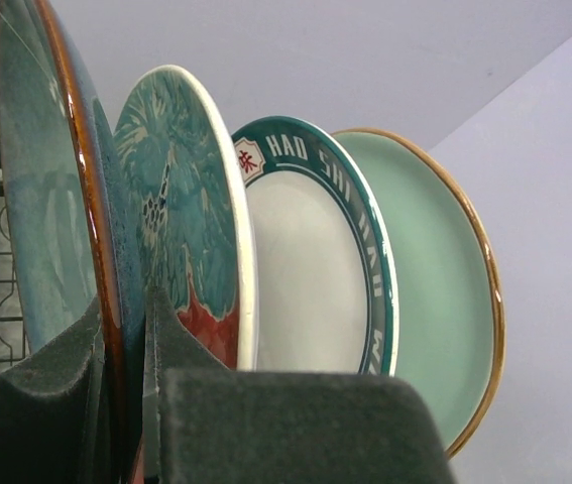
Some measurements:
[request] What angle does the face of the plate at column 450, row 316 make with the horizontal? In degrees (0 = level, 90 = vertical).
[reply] 89°
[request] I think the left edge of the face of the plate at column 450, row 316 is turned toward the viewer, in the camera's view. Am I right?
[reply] nope
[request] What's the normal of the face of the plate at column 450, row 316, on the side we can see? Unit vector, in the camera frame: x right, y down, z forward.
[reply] (-0.79, 0.00, -0.62)
